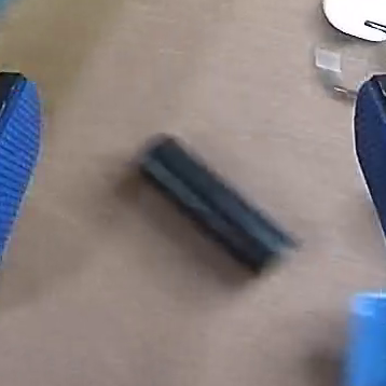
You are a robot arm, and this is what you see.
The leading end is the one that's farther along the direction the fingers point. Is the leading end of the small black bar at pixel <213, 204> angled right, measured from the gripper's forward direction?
no
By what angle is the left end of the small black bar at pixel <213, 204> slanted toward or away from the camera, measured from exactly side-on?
away by 10 degrees
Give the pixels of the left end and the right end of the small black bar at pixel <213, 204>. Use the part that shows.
<145, 144> and <282, 262>
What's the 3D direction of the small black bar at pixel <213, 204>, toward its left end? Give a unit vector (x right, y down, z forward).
[-0.72, -0.66, 0.21]
